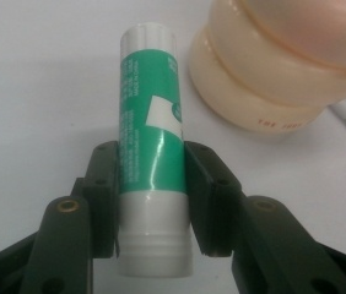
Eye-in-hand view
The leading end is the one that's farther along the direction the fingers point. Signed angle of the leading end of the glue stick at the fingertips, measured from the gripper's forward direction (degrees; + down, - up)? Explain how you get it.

Ends: upper (148, 23); lower (153, 276)
Axis, lower to upper (right, down, forward): x=-0.04, y=-0.95, z=0.29
Fingers: x=-0.17, y=-0.30, z=0.94
Result: -55

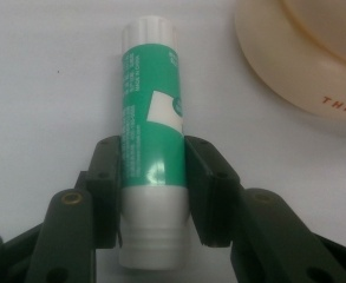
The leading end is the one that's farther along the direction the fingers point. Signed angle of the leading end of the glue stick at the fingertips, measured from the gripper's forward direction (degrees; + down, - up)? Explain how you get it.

Ends: upper (149, 16); lower (156, 269)
Axis, lower to upper (right, down, forward): x=-0.04, y=-0.99, z=0.16
Fingers: x=-0.17, y=-0.30, z=0.94
Result: -63

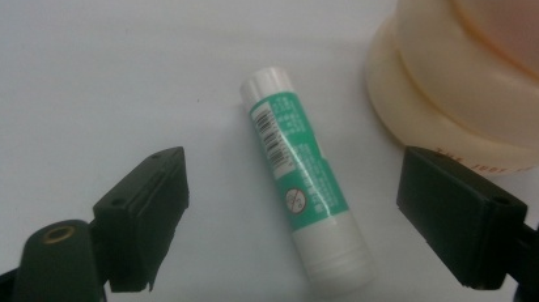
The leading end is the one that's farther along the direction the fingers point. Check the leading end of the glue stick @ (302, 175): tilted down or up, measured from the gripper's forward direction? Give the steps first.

Ends: upper (260, 70); lower (348, 292)
Axis, lower to upper (right, down, forward): x=-0.34, y=-0.91, z=0.25
Fingers: x=-0.01, y=-0.32, z=0.95
Result: up

